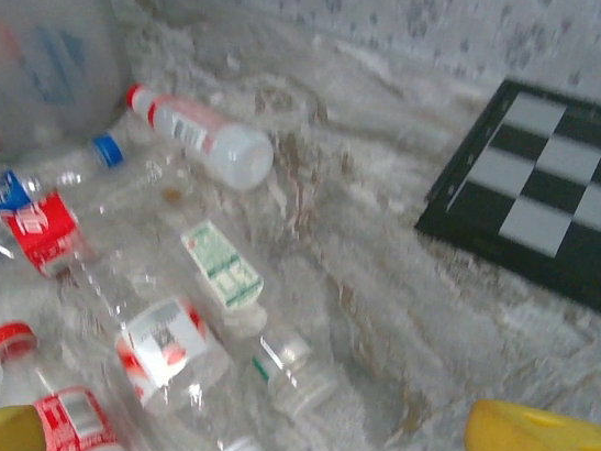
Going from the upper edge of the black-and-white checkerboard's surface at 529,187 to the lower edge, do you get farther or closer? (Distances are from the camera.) Closer.
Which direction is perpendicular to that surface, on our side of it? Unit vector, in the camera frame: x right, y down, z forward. [-0.02, -0.60, -0.80]
